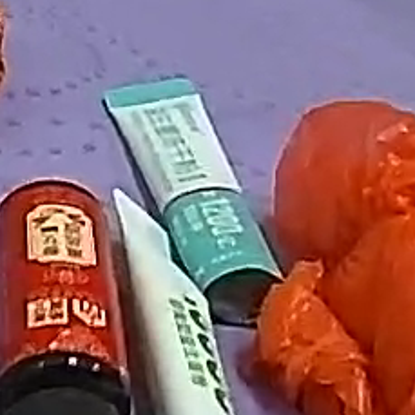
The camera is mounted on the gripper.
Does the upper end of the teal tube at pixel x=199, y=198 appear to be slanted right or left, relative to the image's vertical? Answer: left
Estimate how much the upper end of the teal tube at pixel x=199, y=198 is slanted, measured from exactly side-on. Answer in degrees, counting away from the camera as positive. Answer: 56
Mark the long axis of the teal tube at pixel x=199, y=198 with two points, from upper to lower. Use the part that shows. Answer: x=139, y=76 and x=255, y=322
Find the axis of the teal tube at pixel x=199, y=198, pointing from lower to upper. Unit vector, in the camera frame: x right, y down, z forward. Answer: (-0.25, -0.53, 0.81)
